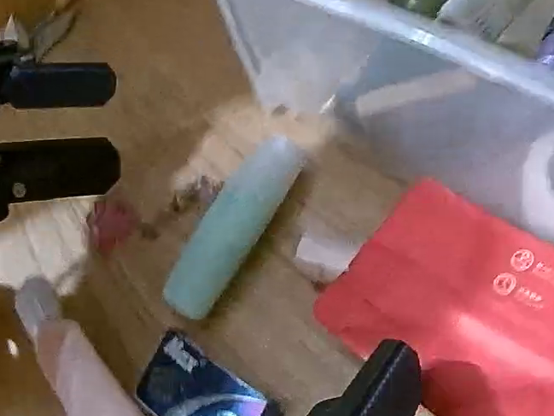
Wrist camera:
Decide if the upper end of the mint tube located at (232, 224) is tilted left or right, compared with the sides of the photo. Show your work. Ends: upper (292, 138); lower (179, 315)
Result: Right.
